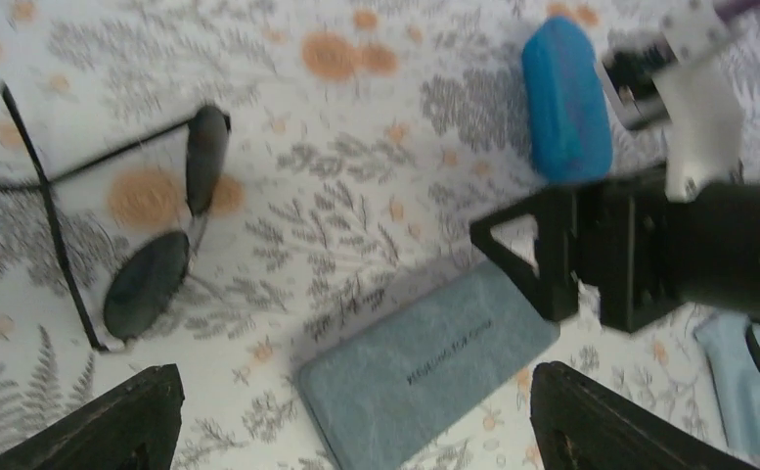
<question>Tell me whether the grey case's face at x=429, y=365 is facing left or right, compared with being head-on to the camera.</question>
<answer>Right.</answer>
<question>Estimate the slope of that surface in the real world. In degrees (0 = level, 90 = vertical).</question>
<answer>1 degree.</answer>
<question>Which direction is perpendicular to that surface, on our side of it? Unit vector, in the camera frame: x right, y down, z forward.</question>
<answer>x=0.38, y=-0.30, z=-0.87</answer>
